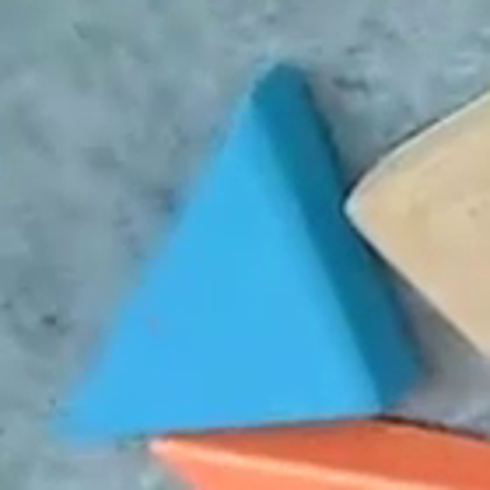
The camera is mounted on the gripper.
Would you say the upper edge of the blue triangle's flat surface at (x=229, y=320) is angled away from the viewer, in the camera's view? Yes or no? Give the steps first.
Normal (right, down, forward): (-0.46, 0.49, -0.74)
Result: no
